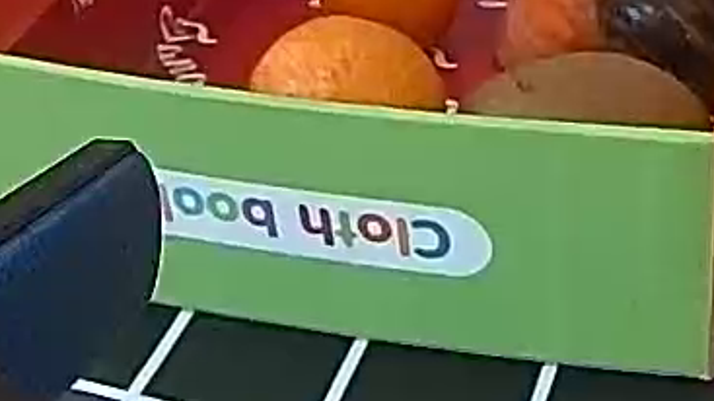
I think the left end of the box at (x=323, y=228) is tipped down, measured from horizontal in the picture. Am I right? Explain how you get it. Ends: left (x=153, y=201); right (x=495, y=251)
Result: no
